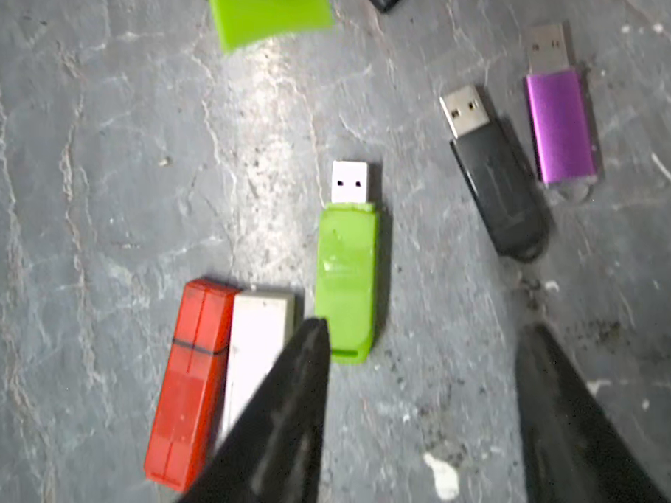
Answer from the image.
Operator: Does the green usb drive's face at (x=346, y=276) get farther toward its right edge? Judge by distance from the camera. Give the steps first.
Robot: Normal (right, down, forward): [-0.33, 0.20, -0.92]
Result: No
